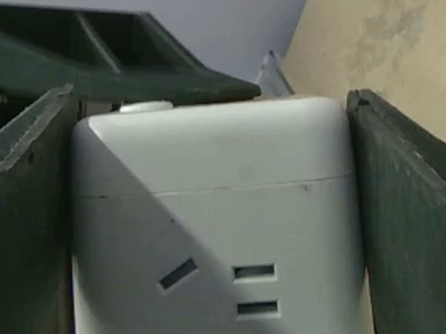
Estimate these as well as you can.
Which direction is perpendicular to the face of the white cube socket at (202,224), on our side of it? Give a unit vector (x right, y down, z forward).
(-0.05, 0.20, -0.98)

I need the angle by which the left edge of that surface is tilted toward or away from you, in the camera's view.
4° away.

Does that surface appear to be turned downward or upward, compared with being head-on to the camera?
Down.

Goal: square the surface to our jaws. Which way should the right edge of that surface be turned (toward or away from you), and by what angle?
Turn it 3° away from me.

